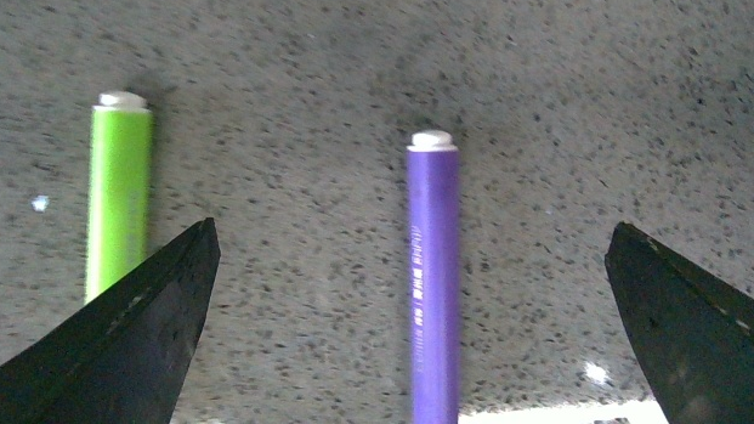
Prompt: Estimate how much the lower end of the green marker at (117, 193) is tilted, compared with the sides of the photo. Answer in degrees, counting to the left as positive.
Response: 1

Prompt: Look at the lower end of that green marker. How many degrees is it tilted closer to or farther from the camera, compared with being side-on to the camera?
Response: 8° farther

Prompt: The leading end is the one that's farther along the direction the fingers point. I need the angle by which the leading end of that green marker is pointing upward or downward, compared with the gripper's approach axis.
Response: 61° up

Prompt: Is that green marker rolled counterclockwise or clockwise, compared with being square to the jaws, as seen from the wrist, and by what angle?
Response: 1° CW

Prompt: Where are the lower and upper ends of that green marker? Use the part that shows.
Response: (115, 299) and (120, 91)

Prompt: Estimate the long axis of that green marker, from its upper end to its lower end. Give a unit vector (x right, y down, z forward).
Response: x=-0.04, y=0.99, z=0.17

